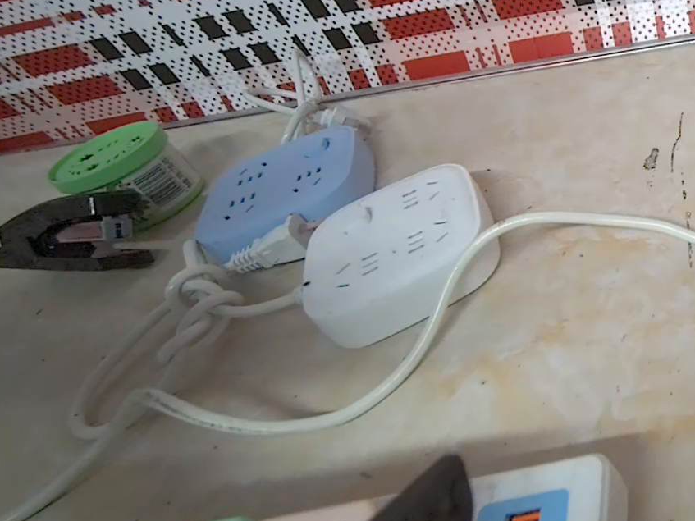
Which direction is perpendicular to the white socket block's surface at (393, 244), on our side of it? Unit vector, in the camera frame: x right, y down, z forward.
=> [-0.53, -0.66, -0.53]
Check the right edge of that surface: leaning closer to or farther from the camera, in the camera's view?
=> closer
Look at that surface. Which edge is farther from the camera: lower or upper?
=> upper
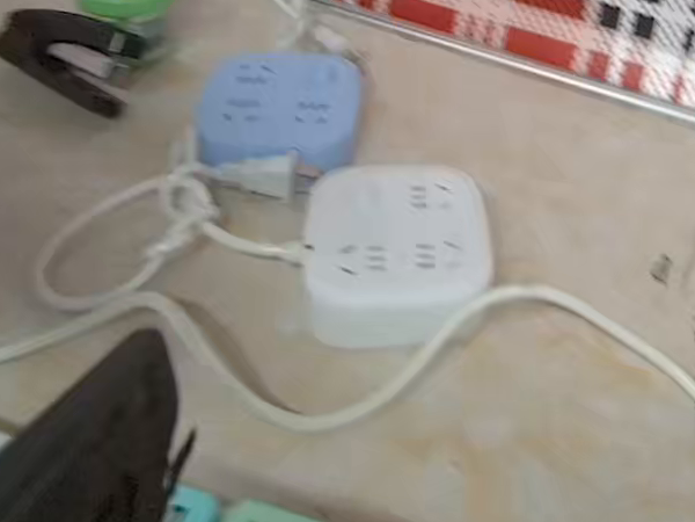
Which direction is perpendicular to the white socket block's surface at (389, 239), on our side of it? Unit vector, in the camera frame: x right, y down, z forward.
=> [0.01, -0.71, -0.71]
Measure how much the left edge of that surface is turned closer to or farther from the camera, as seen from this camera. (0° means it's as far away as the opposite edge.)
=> closer by 4 deg
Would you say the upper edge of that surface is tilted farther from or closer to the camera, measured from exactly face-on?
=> farther
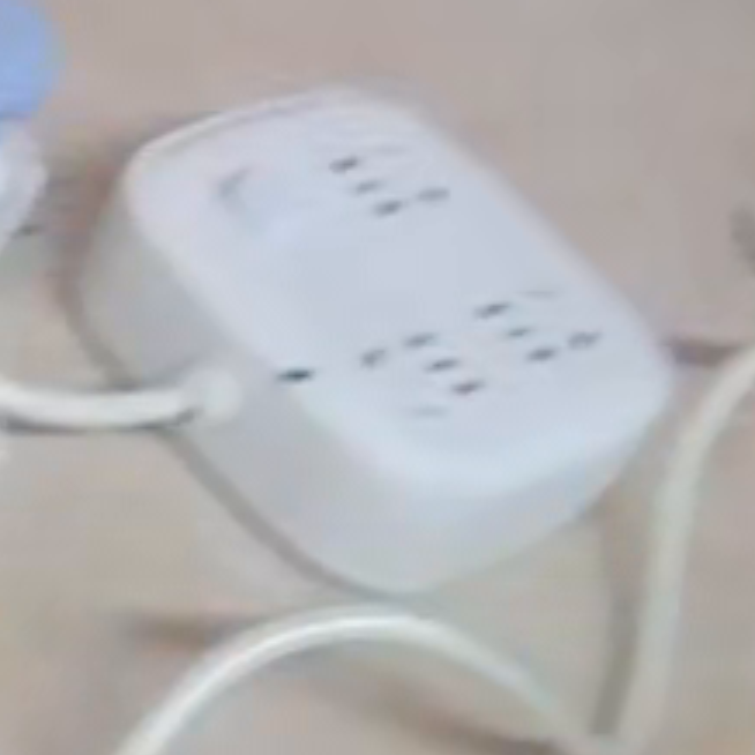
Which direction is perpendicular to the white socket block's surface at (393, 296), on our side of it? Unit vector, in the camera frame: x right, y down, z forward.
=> [0.47, -0.69, -0.55]
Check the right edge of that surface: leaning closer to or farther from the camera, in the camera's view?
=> farther
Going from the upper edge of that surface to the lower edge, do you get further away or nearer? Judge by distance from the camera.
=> nearer
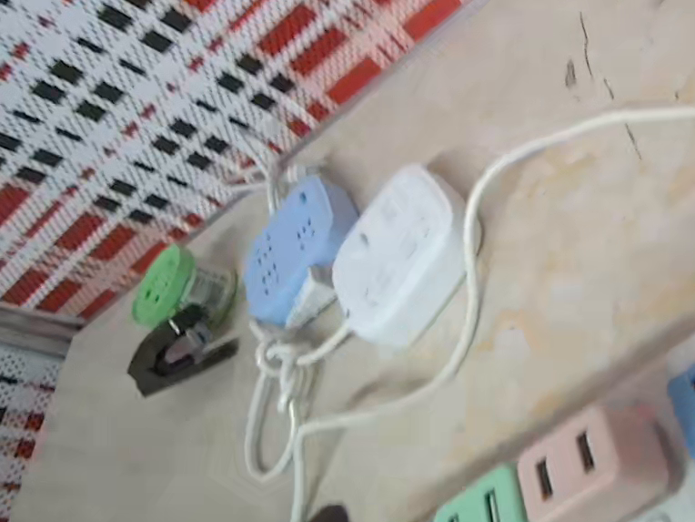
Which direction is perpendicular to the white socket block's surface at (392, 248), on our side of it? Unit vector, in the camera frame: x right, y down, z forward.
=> [-0.79, -0.38, -0.49]
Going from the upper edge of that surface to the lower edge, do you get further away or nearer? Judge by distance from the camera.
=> nearer
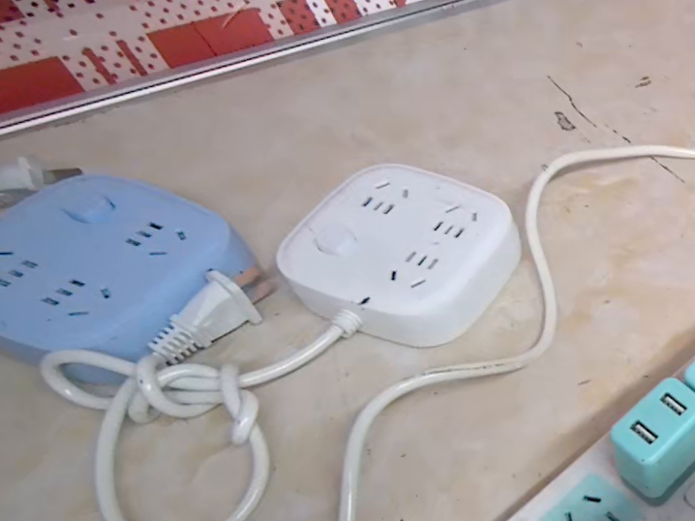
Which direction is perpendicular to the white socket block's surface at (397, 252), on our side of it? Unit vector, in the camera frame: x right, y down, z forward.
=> [-0.34, -0.66, -0.67]
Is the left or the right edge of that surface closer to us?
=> right
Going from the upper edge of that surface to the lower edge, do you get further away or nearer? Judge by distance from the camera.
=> nearer
